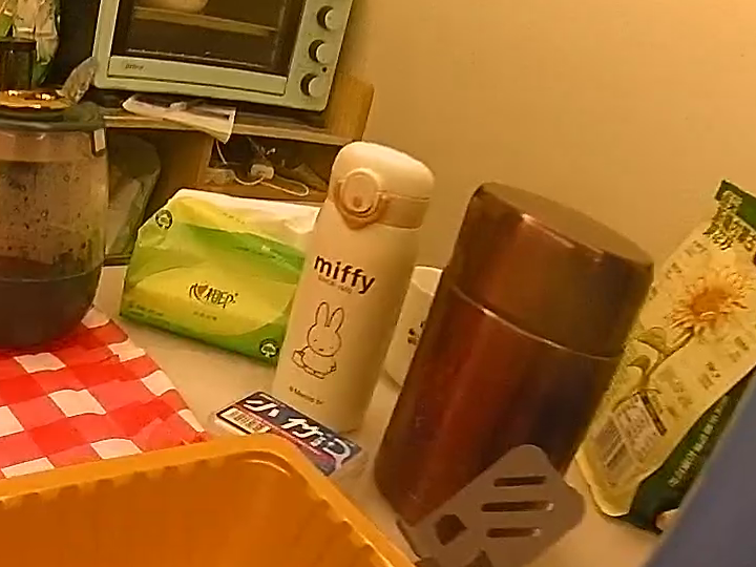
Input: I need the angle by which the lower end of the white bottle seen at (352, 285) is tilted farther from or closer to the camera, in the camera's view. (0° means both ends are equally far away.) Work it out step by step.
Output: Ends: lower (311, 422); upper (390, 148)
Axis, upper to lower (right, down, forward): [-0.29, 0.91, 0.30]
Result: 19 degrees farther
